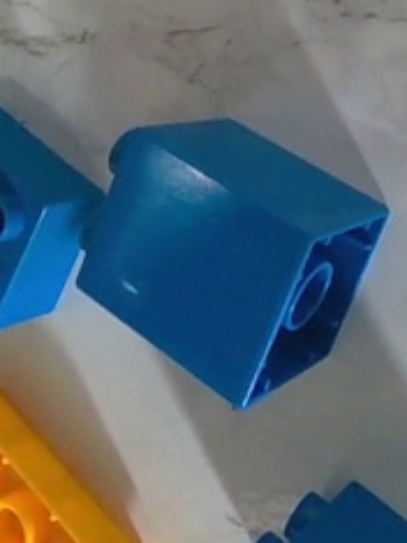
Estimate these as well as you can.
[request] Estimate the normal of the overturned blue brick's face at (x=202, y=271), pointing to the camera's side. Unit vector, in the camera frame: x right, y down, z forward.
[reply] [-0.53, 0.18, -0.83]
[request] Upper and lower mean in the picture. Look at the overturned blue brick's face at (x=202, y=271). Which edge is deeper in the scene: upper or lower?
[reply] the lower edge
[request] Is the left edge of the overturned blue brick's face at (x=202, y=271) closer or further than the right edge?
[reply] further
